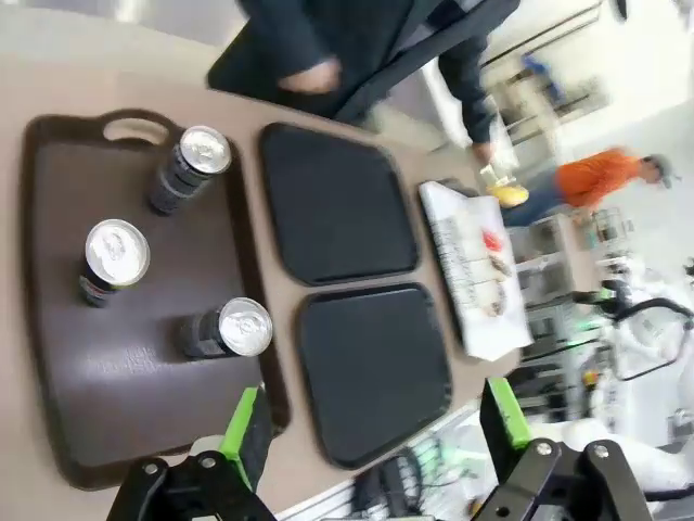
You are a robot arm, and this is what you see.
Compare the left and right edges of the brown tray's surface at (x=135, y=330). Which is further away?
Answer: The right edge
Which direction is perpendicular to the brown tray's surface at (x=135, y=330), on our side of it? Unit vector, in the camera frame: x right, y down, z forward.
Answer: [0.67, -0.25, -0.70]
